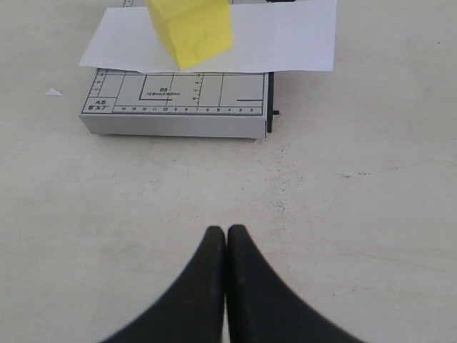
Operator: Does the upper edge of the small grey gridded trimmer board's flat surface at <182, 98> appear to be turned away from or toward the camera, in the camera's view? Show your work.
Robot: Normal (right, down, forward): [-0.10, -0.48, -0.87]
Result: away
